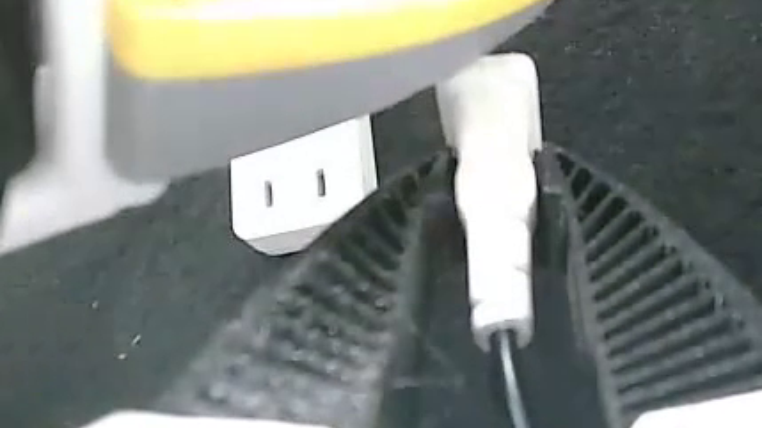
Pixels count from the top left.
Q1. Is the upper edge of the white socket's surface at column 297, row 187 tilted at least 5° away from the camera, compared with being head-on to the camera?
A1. Yep

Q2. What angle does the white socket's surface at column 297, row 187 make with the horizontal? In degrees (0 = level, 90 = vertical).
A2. 2°

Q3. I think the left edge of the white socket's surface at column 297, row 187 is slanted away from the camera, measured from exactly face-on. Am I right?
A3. Yep

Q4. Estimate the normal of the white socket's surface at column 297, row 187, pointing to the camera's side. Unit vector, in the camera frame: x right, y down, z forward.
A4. (-0.21, -0.27, -0.94)

